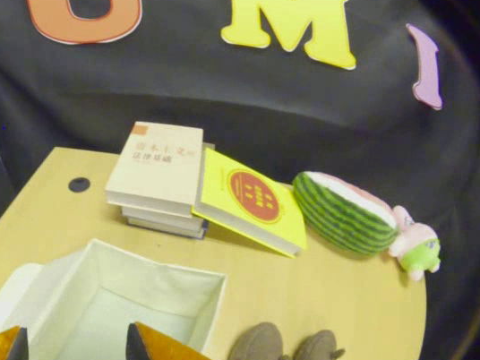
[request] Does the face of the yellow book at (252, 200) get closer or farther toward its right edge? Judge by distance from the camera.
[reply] farther
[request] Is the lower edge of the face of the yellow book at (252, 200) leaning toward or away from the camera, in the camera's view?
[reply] toward the camera
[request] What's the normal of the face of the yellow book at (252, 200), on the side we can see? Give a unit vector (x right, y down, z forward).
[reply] [0.56, -0.65, -0.51]
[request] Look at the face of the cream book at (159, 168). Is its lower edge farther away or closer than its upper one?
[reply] closer
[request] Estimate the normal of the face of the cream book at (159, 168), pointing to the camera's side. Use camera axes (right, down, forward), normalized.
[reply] [0.23, -0.75, -0.62]
